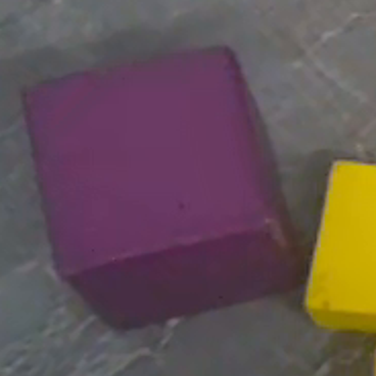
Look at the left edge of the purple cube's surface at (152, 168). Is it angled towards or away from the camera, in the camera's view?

away

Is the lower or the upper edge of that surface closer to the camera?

lower

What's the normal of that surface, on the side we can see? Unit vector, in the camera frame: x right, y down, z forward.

(-0.23, -0.32, -0.92)

